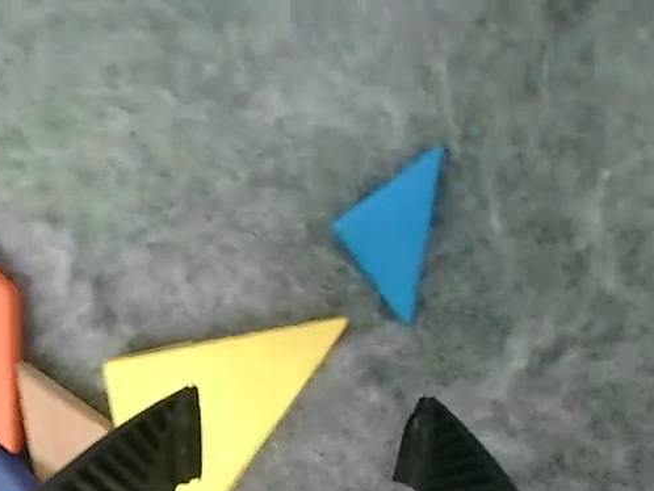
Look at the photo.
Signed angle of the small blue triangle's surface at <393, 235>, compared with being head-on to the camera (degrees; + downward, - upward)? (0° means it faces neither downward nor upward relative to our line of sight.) -1
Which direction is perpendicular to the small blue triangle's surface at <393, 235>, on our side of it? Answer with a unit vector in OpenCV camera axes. x=0.07, y=0.00, z=-1.00
